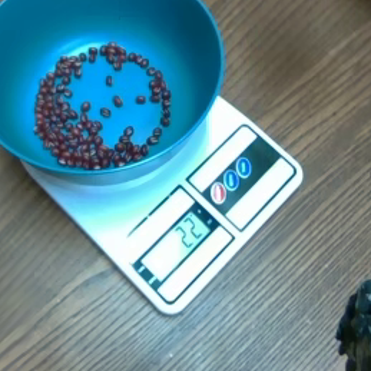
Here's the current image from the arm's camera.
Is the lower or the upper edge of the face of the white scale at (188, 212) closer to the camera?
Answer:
Lower.
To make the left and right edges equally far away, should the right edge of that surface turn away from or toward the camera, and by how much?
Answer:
Turn it 8 degrees toward the camera.
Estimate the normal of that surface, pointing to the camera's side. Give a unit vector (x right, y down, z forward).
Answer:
x=0.13, y=-0.29, z=-0.95
